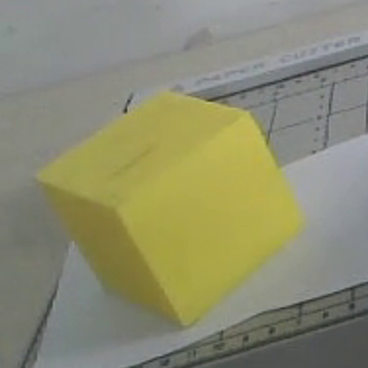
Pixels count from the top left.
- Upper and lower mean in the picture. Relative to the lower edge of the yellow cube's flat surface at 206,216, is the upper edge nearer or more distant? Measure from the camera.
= nearer
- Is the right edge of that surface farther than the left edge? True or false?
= true
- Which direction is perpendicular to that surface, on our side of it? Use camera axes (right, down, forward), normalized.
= (0.51, 0.19, -0.84)
